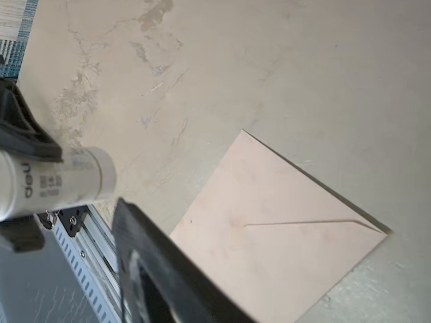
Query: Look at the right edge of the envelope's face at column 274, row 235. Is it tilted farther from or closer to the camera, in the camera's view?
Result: Closer to the camera
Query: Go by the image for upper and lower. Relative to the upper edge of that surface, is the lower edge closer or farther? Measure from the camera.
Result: Farther
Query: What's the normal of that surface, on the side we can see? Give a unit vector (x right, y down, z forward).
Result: (-0.52, 0.12, -0.85)
